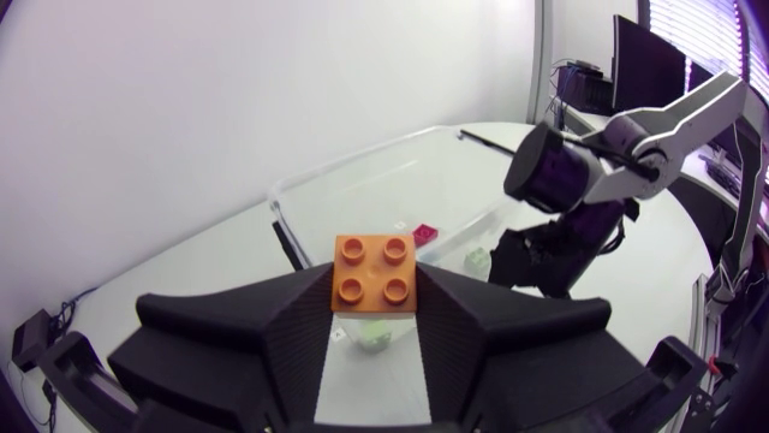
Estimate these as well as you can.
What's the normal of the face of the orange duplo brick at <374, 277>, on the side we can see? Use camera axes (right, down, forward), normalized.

x=0.03, y=-0.43, z=-0.90

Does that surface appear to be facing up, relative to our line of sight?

Yes

